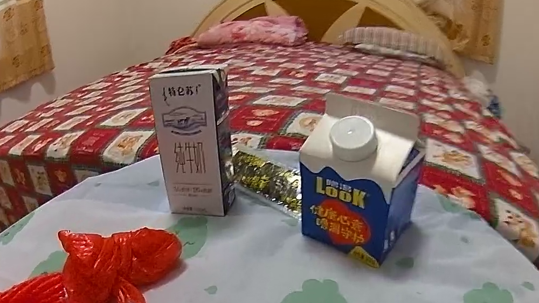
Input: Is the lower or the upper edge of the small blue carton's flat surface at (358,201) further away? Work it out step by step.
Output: Normal (right, down, forward): x=-0.62, y=0.37, z=-0.69
Result: the lower edge
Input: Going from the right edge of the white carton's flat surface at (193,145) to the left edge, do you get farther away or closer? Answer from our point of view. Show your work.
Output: Normal (right, down, forward): x=-0.17, y=0.37, z=-0.91
Result: farther away
